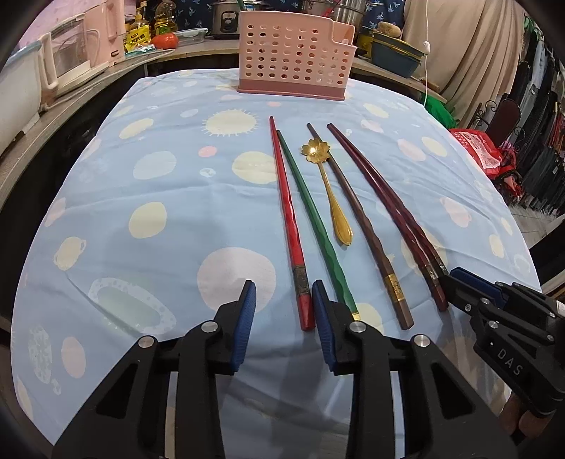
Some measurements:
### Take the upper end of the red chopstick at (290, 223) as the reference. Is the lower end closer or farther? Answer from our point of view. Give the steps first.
Ends: lower (309, 331); upper (270, 116)
Axis, upper to lower (right, down, forward): x=0.12, y=0.82, z=-0.56
Result: Closer

